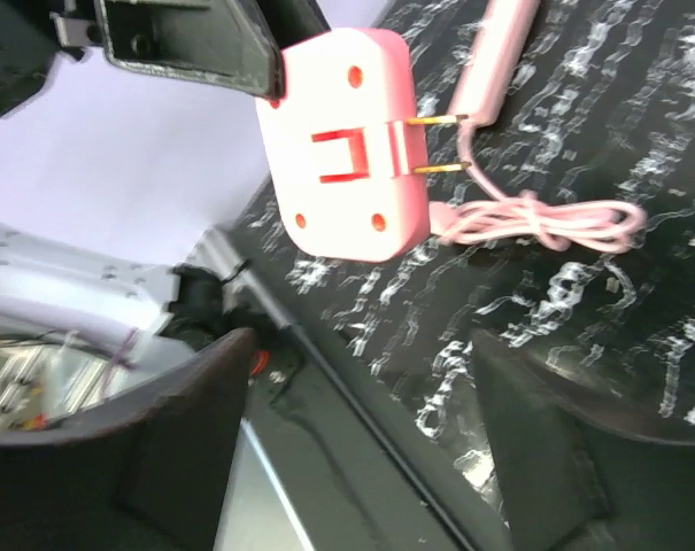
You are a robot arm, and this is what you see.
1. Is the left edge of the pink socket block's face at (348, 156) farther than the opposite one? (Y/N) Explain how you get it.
Normal (right, down, forward): x=-0.64, y=0.36, z=-0.68
Result: Y
